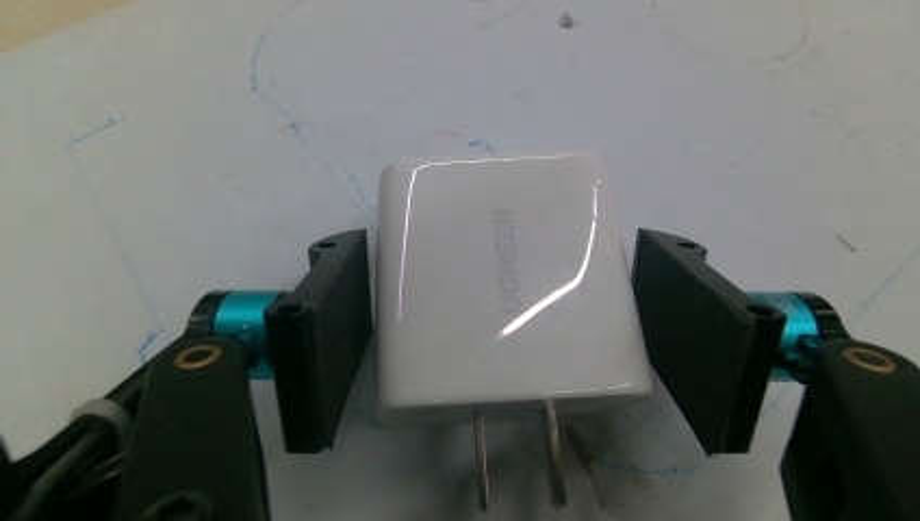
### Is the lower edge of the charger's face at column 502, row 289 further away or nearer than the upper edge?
nearer

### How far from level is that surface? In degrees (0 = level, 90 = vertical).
4 degrees

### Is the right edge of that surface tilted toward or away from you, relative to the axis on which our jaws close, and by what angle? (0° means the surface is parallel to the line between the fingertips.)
1 degree toward

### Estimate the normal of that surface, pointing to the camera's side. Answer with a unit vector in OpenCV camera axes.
[-0.01, -0.37, -0.93]

